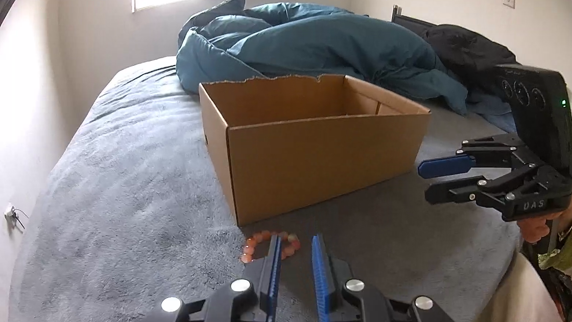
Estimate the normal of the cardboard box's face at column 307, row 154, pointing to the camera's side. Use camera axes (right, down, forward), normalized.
x=0.43, y=0.47, z=-0.77

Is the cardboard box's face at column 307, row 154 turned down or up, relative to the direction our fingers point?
Down

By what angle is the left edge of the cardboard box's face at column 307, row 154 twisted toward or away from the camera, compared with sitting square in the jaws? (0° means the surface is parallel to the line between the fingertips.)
Toward by 27 degrees

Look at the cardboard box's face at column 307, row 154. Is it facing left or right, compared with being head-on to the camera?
Right

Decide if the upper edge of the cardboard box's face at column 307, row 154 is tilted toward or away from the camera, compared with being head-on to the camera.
Toward

